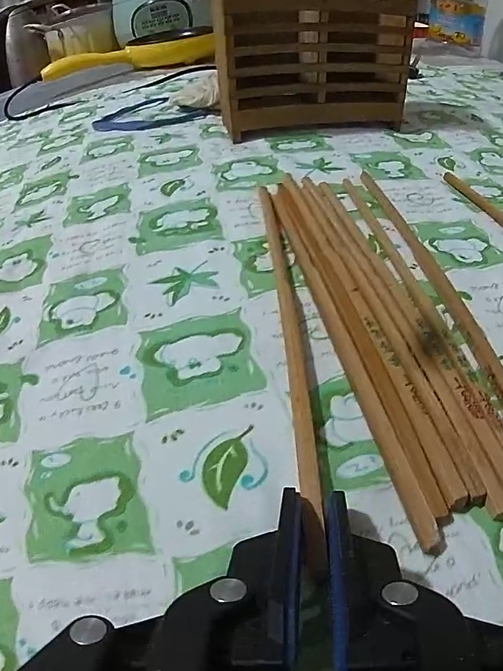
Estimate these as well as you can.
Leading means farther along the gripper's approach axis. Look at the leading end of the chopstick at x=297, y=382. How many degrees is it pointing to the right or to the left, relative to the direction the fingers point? 9 degrees left
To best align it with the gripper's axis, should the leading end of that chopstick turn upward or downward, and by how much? turn it 37 degrees down
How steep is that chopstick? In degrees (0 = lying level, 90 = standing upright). 1 degree
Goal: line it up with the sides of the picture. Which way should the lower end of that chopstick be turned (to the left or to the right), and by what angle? turn it 8 degrees left
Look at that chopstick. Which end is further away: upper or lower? upper
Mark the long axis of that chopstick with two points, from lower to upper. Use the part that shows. x=325, y=579 and x=271, y=186
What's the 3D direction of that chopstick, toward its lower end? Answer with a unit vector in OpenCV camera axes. x=0.04, y=0.70, z=-0.71
